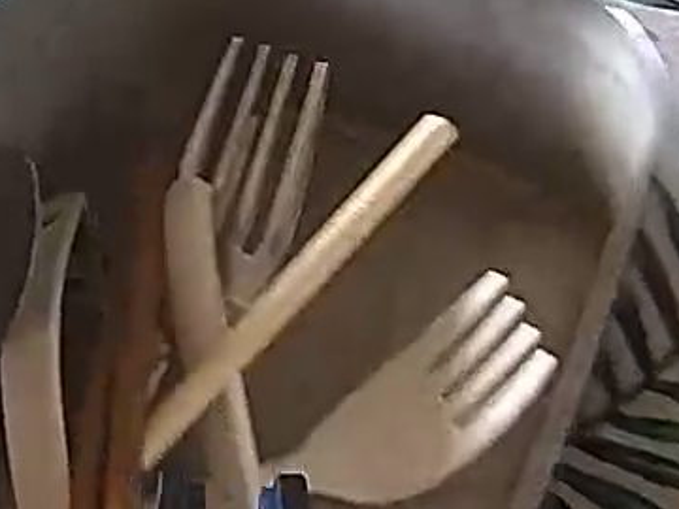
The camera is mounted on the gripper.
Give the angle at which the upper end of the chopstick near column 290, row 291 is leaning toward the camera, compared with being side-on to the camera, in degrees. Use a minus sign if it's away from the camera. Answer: -9
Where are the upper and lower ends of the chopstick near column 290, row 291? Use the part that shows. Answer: column 448, row 120 and column 131, row 461
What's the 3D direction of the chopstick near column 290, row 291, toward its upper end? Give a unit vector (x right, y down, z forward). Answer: x=0.66, y=-0.72, z=0.20
